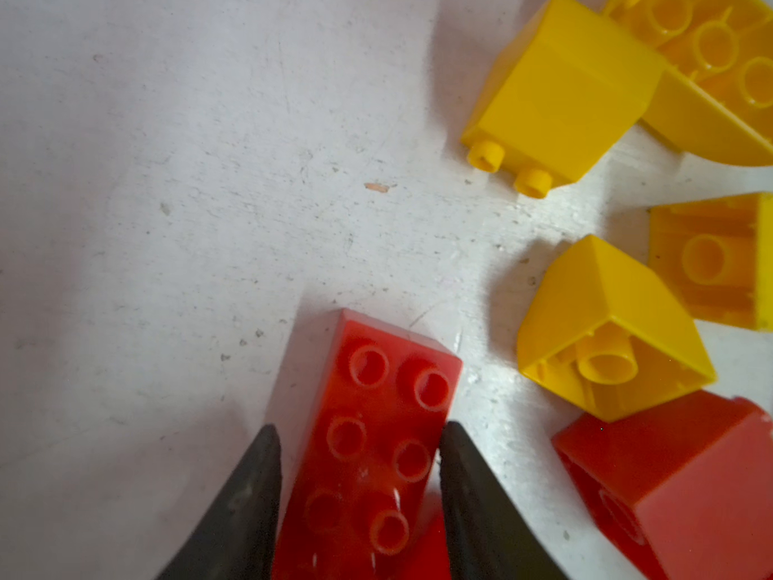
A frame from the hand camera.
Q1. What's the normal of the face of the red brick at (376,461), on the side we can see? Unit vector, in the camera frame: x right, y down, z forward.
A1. x=0.13, y=0.07, z=-0.99

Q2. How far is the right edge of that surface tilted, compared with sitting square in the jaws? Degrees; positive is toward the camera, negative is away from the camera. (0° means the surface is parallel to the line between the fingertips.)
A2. -2

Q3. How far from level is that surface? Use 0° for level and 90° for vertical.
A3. 3°

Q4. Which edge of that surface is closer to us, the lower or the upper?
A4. The upper edge

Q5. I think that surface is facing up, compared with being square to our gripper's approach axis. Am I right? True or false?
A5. True

